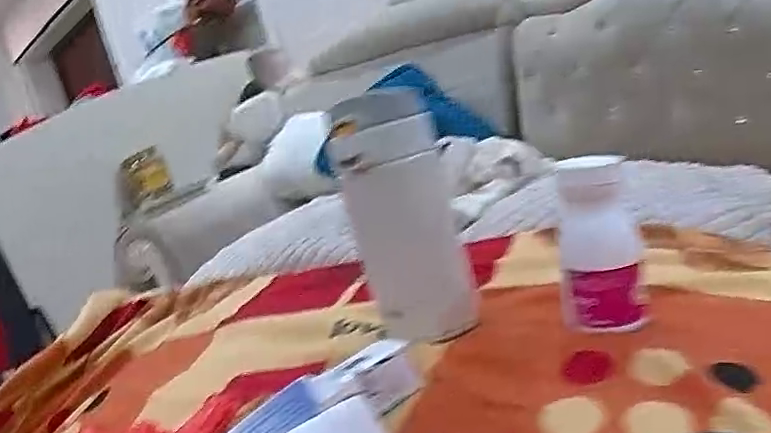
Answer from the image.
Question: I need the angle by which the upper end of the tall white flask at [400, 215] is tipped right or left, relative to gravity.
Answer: 1 deg right

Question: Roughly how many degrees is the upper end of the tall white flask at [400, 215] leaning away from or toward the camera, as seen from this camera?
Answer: 13 deg toward

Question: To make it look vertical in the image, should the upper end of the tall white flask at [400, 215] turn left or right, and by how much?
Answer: turn it 15 deg right

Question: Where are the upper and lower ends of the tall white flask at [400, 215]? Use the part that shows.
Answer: [367, 93] and [434, 341]

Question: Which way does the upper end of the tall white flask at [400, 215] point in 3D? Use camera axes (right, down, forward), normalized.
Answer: x=-0.27, y=-0.94, z=-0.21

